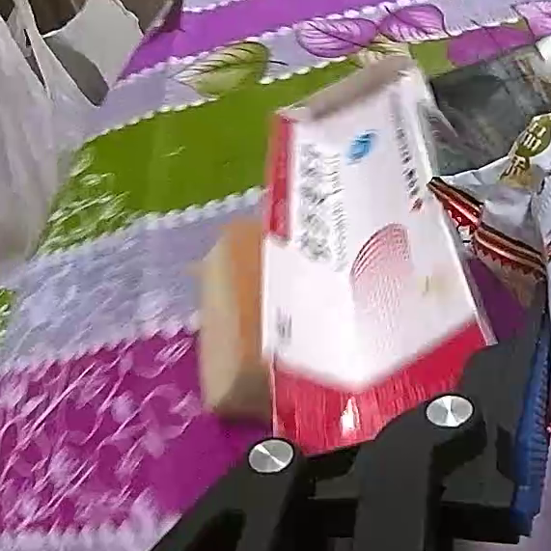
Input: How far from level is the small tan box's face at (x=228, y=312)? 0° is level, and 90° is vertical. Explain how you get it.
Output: Normal (right, down, forward): x=-0.55, y=-0.44, z=-0.71
Up: x=-0.36, y=-0.53, z=-0.77
Result: 12°.
